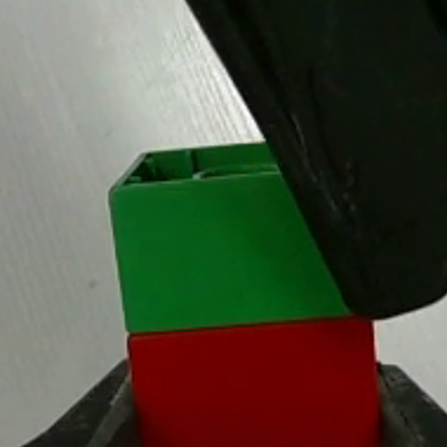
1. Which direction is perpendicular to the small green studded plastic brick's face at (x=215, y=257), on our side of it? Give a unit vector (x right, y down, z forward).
[-0.04, 0.20, -0.98]
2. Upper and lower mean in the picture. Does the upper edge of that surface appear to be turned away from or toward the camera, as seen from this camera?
Toward.
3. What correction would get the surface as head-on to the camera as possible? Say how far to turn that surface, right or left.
Turn it 3 degrees right.
